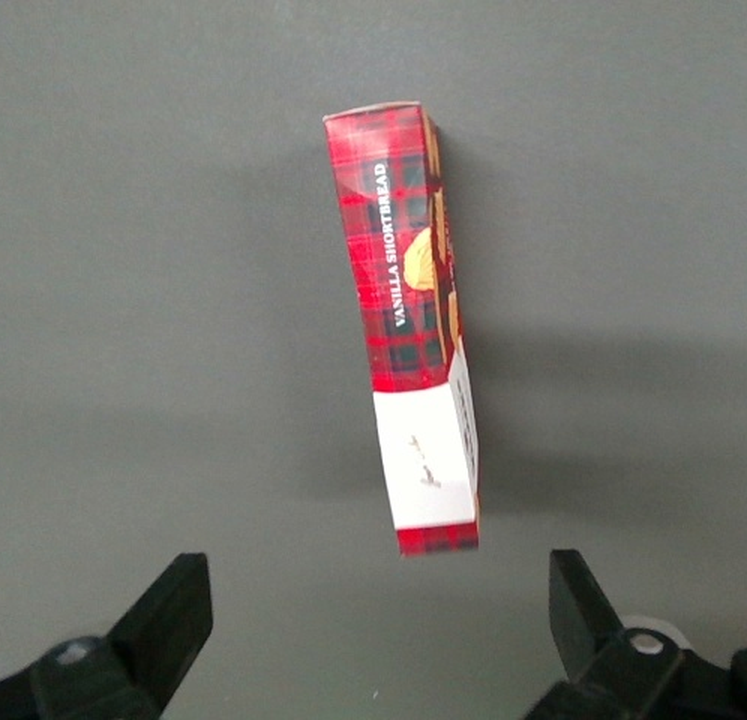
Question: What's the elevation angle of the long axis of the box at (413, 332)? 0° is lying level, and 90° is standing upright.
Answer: 0 degrees

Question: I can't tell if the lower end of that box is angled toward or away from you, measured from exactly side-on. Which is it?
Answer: Away

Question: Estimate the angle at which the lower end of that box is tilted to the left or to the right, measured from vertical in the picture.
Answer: 8 degrees right

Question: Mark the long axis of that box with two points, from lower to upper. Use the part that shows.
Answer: (443, 551) and (381, 104)

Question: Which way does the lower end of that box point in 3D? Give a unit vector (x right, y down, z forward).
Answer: x=0.15, y=0.96, z=0.25

